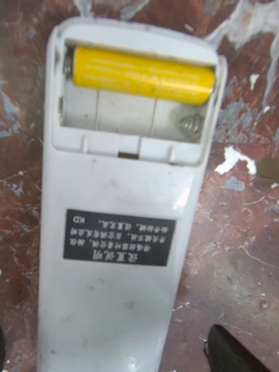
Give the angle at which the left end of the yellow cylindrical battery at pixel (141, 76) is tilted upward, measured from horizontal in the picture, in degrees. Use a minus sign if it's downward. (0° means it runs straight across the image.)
11
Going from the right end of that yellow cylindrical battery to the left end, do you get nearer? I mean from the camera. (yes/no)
Yes.
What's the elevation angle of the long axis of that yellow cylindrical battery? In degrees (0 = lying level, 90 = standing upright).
2°.
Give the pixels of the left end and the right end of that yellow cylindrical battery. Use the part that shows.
(72, 63) and (212, 90)
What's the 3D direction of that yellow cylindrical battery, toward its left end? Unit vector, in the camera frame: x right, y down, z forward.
x=-0.97, y=-0.15, z=-0.20
